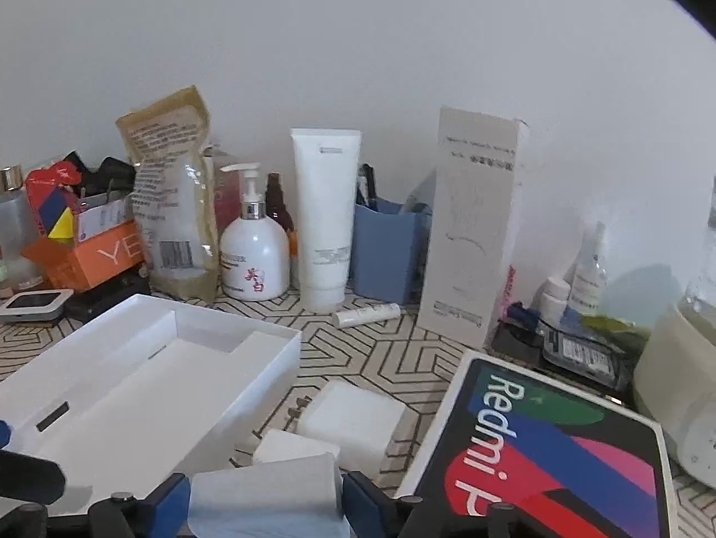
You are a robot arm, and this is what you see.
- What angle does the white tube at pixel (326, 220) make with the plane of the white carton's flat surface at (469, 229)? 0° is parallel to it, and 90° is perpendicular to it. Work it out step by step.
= Ends: lower (322, 312); upper (328, 129)
Axis, upper to lower (right, down, forward): x=-0.08, y=0.96, z=0.26
Other normal: x=-0.50, y=0.27, z=-0.82
Result: 5°
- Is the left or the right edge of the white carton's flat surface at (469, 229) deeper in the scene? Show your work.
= Normal (right, down, forward): x=-0.50, y=0.27, z=-0.82
Result: left
